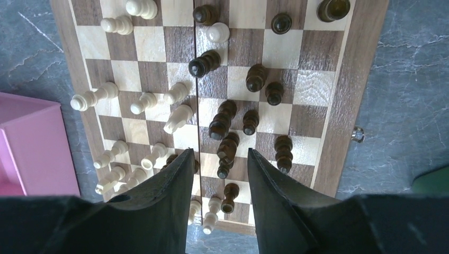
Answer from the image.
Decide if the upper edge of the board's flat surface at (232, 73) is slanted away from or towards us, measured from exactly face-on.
towards
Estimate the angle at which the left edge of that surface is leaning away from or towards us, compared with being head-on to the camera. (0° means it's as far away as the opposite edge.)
away by 10 degrees
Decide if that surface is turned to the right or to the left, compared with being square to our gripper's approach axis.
left
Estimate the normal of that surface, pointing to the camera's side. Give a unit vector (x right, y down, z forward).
(-0.21, 0.41, -0.89)
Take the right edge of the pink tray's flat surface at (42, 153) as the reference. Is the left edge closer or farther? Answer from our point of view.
closer
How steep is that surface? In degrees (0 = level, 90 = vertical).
88 degrees
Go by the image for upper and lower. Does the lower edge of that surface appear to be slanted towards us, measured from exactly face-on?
no
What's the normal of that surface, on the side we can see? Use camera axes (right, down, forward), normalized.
(0.98, 0.17, -0.12)
